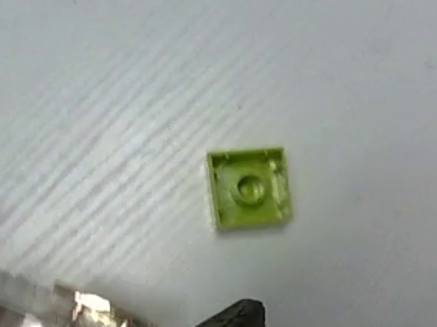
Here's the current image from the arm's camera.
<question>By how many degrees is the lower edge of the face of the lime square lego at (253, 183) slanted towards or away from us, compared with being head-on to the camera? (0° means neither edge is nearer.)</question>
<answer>3° towards us</answer>
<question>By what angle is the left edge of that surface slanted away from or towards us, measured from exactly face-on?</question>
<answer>3° towards us</answer>
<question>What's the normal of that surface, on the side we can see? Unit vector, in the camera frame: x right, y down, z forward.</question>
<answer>x=0.00, y=-0.08, z=-1.00</answer>
